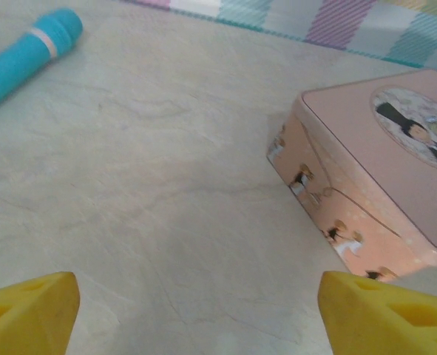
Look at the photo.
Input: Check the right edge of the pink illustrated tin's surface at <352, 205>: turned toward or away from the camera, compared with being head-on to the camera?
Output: toward
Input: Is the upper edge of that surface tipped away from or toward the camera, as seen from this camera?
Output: toward
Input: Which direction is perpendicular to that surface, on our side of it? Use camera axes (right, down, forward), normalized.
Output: (-0.85, 0.27, -0.45)
